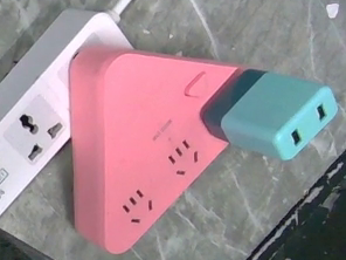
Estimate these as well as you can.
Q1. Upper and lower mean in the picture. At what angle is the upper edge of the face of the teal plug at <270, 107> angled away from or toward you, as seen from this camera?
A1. 36° away

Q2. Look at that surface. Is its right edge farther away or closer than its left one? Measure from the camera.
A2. Closer

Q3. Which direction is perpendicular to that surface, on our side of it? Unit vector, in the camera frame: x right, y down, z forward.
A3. x=-0.36, y=-0.54, z=-0.76

